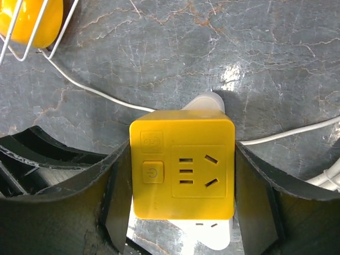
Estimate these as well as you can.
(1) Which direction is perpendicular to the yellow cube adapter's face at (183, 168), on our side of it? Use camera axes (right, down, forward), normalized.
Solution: (-0.14, 0.10, -0.98)
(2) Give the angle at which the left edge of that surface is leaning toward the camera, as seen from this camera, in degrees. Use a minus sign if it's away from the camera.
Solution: -5
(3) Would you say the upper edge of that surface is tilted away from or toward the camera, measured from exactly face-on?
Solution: Toward
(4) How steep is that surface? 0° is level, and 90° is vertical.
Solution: 24°
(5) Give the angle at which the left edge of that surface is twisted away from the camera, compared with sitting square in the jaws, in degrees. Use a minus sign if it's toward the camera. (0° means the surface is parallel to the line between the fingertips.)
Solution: 4
